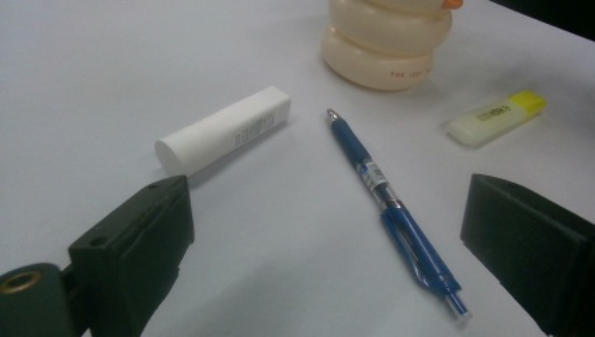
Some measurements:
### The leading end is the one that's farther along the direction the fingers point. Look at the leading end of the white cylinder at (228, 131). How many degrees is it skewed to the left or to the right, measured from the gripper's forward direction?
39 deg right

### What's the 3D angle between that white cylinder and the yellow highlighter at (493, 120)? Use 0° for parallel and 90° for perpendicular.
20 deg

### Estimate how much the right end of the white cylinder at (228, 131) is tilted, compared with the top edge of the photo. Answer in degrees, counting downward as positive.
-29

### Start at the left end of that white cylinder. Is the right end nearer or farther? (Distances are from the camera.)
farther

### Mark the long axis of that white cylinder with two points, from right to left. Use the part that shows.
(289, 97) and (163, 166)

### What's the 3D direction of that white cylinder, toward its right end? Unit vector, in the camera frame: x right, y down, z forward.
x=0.60, y=-0.49, z=0.63

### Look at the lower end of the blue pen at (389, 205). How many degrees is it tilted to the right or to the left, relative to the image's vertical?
33 deg right

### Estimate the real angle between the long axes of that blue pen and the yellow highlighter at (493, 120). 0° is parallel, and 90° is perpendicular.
77 deg

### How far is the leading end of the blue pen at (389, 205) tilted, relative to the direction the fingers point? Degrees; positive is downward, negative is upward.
-33

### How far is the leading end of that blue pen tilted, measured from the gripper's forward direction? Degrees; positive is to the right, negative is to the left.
-23

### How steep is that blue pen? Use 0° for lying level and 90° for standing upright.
1 deg

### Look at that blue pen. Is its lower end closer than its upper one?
yes

